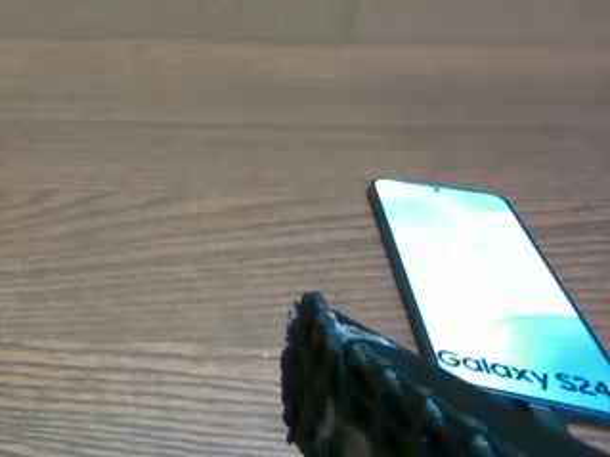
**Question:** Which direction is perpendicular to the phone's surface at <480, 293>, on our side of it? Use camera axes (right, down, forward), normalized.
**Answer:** x=0.23, y=-0.77, z=-0.59

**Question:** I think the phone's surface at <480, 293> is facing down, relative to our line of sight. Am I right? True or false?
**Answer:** False.

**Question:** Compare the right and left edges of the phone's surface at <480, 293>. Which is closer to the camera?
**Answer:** Left.

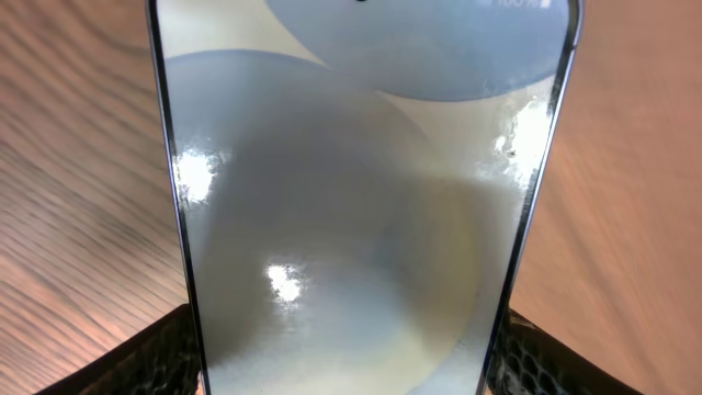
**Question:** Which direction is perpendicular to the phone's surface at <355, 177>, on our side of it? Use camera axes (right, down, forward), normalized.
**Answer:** x=-0.04, y=0.36, z=-0.93

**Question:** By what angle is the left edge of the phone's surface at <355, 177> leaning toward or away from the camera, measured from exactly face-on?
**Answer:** Away by 1 deg.

